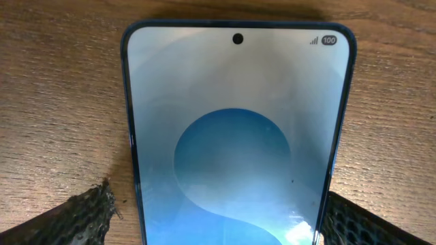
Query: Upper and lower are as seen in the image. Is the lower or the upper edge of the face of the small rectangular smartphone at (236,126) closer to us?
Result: Upper.
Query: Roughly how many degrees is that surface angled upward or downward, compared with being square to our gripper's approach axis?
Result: 8° up.
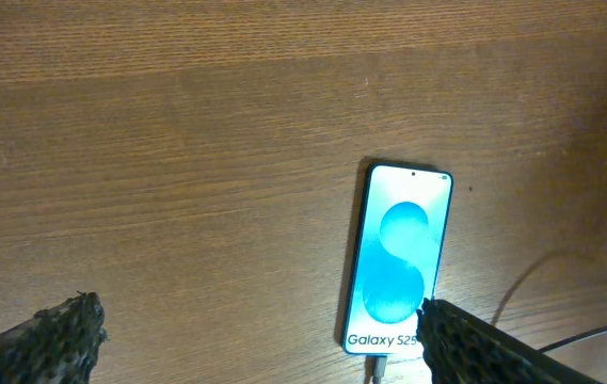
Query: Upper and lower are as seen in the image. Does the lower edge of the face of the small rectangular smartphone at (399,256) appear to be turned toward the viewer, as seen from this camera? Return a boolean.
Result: False
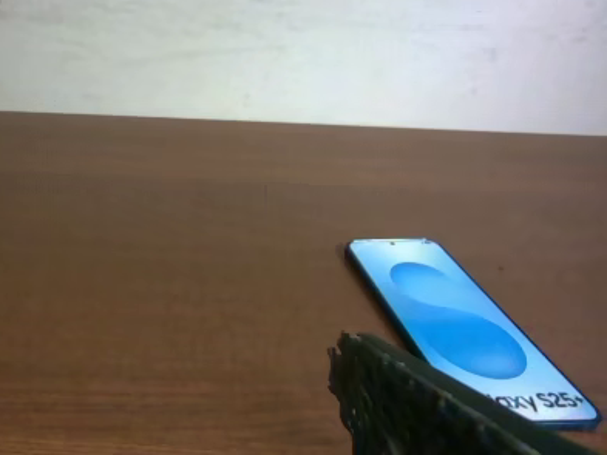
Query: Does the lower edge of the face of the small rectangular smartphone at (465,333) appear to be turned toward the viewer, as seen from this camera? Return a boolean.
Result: True
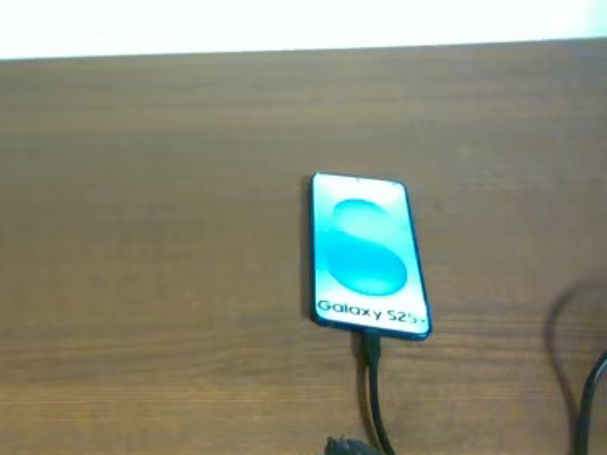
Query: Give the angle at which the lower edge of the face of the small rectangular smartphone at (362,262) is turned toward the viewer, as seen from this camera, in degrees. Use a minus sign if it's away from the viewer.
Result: 43
